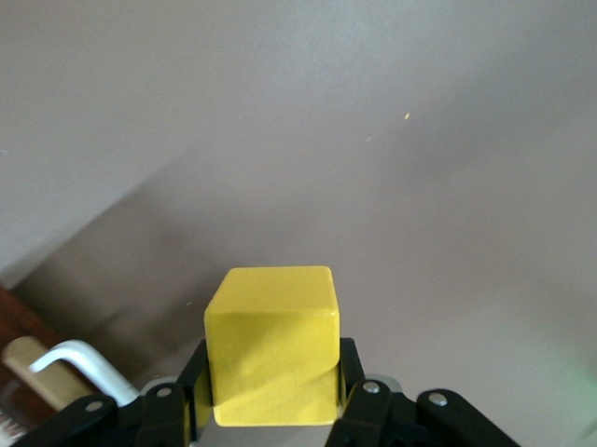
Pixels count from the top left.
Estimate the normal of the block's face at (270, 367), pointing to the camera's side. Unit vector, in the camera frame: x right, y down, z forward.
x=-0.02, y=0.19, z=-0.98
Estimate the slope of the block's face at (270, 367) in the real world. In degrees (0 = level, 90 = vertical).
6°
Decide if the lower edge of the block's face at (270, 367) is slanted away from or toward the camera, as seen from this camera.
Away
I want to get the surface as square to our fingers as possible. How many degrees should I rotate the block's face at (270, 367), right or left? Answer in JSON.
{"turn": "right", "degrees": 2}
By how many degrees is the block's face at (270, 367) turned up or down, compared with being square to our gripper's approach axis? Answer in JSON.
{"direction": "down", "degrees": 5}
